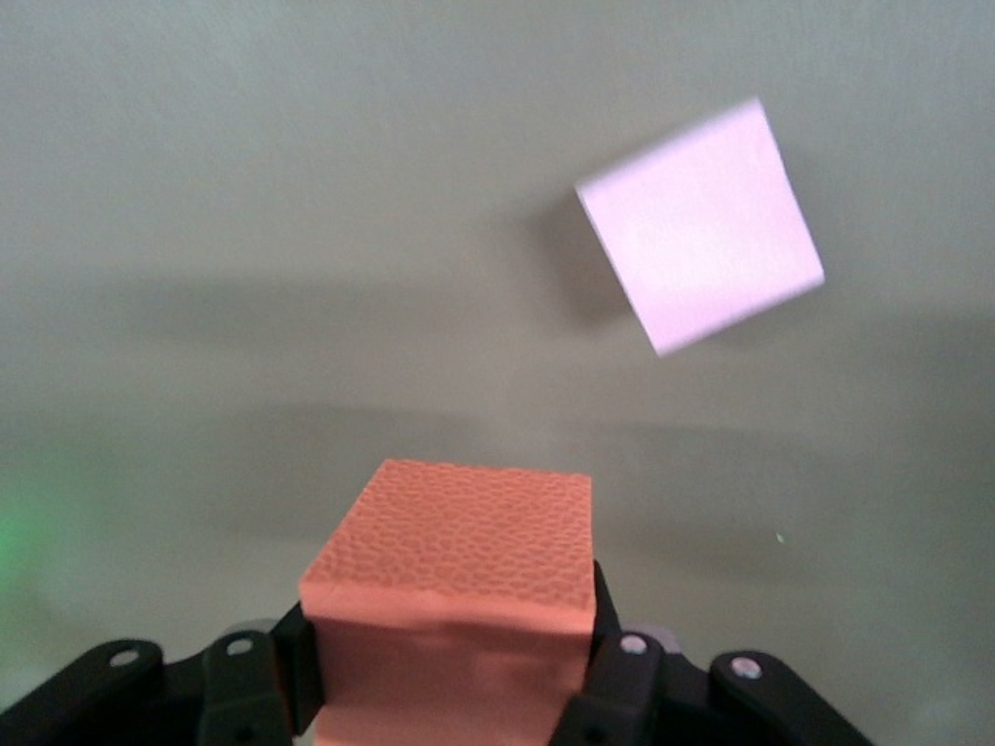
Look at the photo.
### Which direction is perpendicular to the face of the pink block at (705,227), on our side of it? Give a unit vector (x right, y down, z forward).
[-0.10, 0.34, -0.93]

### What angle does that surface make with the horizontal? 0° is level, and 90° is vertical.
0 deg

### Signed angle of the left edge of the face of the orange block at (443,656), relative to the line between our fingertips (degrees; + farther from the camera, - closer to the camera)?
7

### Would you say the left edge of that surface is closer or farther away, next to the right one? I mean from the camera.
farther away

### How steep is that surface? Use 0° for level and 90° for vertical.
2 deg

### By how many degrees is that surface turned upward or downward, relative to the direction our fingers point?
14 deg down

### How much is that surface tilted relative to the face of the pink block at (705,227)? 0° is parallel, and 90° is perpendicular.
2 deg

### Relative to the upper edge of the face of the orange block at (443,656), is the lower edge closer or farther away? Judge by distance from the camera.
farther away

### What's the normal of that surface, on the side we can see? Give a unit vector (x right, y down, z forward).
[-0.12, 0.32, -0.94]

